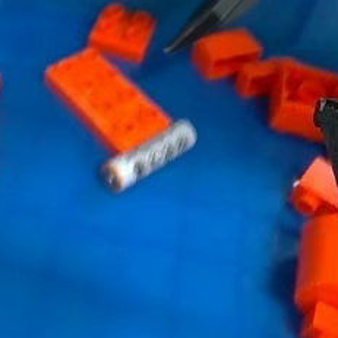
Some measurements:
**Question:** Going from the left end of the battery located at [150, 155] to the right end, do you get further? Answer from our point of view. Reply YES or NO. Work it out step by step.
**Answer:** Ends: right [195, 129]; left [106, 182]
Axis, left to right (right, down, forward): [0.69, -0.44, 0.57]
Result: YES

